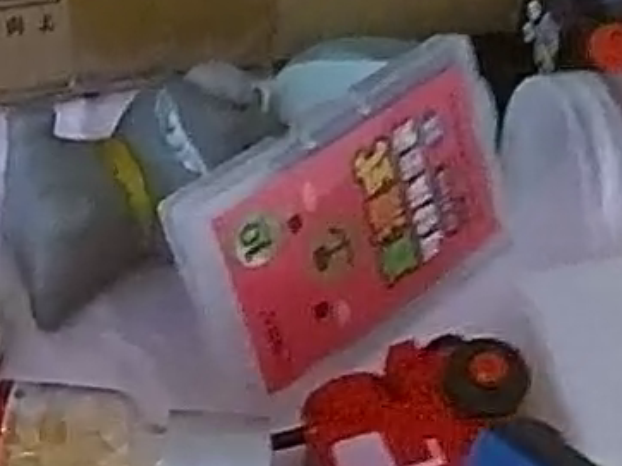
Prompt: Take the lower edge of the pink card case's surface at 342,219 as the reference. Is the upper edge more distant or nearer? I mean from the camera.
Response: nearer

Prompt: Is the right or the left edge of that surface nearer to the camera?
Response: left

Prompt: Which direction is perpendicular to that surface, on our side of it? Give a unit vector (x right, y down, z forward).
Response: [0.64, 0.17, -0.75]

